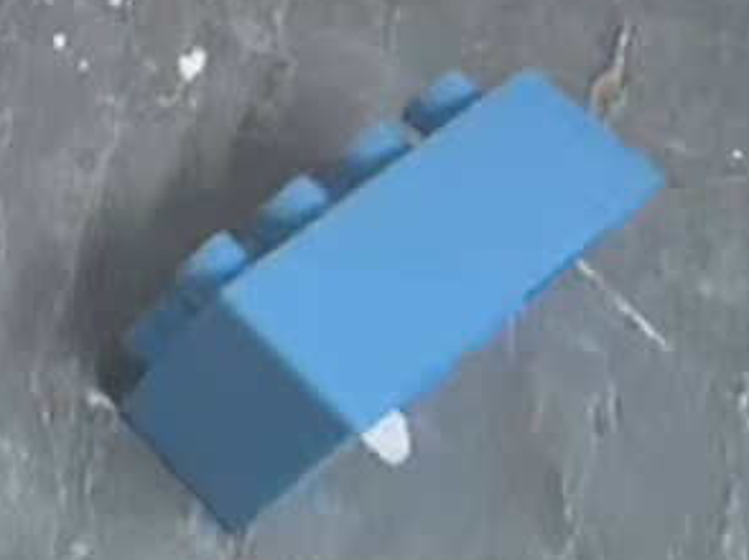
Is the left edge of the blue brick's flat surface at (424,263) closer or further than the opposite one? Closer
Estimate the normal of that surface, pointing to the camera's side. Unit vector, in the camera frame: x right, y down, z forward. (0.44, -0.50, -0.74)
